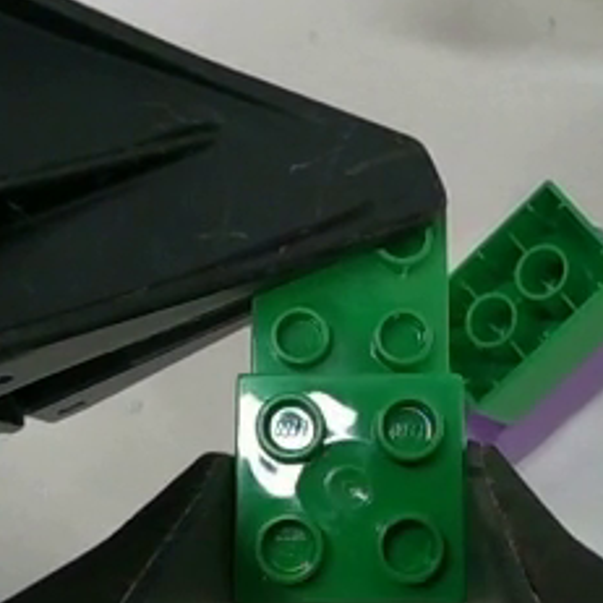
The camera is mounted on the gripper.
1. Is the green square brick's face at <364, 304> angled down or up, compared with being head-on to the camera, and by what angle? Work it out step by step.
Normal (right, down, forward): (-0.01, -0.38, -0.93)
Result: 22° up
